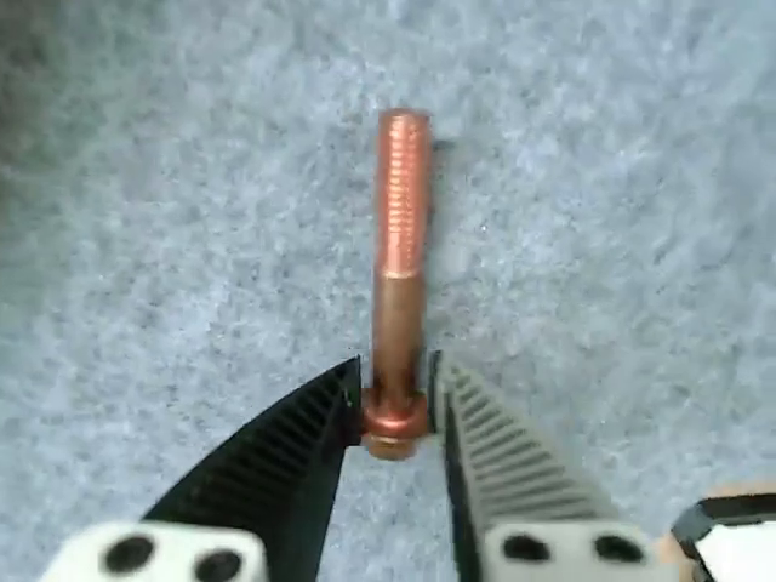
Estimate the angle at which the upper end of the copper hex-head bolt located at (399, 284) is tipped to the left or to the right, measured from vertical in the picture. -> Right by 2°.
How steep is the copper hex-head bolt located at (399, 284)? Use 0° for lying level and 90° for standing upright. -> 3°.
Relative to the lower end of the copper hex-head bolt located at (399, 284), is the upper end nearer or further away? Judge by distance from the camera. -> Nearer.
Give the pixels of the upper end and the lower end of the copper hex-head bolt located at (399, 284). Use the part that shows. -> (405, 109) and (393, 459)
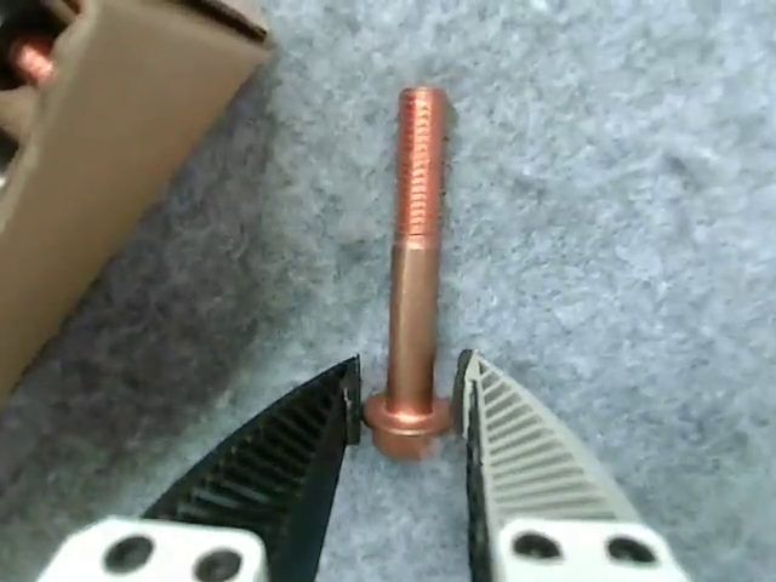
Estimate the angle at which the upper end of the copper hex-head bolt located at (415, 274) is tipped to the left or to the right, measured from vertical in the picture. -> Right by 3°.
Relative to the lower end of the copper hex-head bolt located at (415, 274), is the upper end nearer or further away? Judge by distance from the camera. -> Nearer.
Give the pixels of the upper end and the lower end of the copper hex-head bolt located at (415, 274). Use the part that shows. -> (425, 87) and (405, 459)
